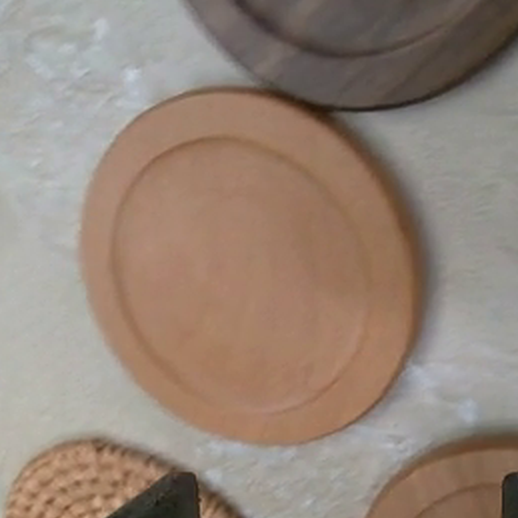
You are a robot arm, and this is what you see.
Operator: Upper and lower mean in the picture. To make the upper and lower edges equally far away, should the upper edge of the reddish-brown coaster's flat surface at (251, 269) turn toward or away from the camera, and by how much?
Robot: Turn it 18 degrees away from the camera.
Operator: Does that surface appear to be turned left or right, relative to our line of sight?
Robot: Left.
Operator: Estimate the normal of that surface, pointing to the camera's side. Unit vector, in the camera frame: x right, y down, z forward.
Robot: x=-0.41, y=0.27, z=-0.87
